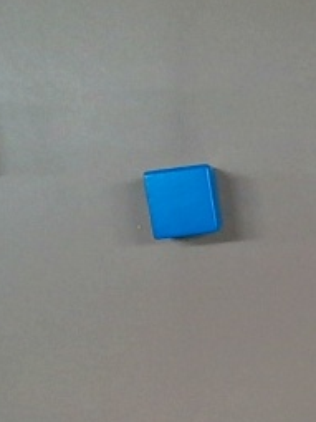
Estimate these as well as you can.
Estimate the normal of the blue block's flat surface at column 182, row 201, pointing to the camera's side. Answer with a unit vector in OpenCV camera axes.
(-0.22, 0.02, -0.97)
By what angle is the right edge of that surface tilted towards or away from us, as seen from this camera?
towards by 11°
